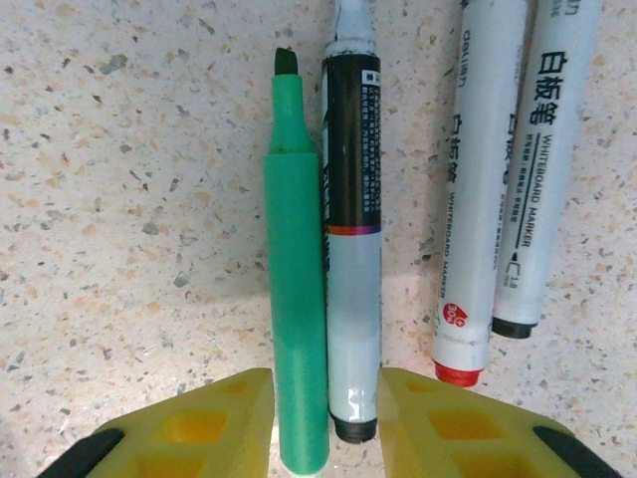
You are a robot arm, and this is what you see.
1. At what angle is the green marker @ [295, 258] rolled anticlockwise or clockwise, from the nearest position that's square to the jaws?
Anticlockwise by 2 degrees.
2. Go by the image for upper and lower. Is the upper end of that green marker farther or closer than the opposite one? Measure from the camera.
Closer.
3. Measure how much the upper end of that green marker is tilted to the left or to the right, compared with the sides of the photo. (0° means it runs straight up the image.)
Left by 3 degrees.
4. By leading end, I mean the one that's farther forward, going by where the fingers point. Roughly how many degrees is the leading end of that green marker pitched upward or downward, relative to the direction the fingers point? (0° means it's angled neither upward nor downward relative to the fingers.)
Up by 73 degrees.
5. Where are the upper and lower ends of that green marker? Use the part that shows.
[283, 48] and [308, 477]
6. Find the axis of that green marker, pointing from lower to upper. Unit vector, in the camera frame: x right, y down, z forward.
x=-0.05, y=-0.99, z=-0.15
